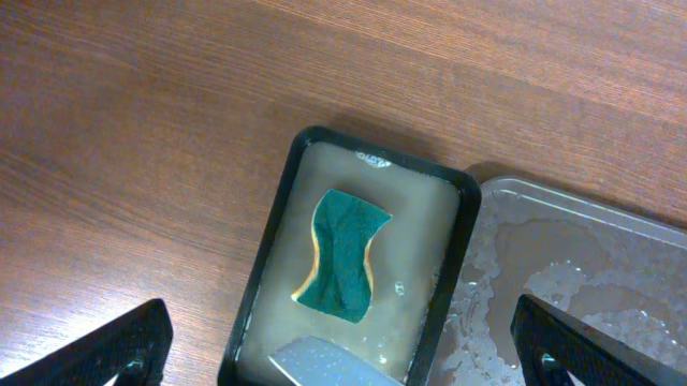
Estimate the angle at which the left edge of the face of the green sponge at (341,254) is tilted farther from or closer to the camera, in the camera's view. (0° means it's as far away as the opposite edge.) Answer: 4 degrees closer to the camera
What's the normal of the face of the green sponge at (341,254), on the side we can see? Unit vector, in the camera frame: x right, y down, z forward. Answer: [0.08, -0.10, -0.99]
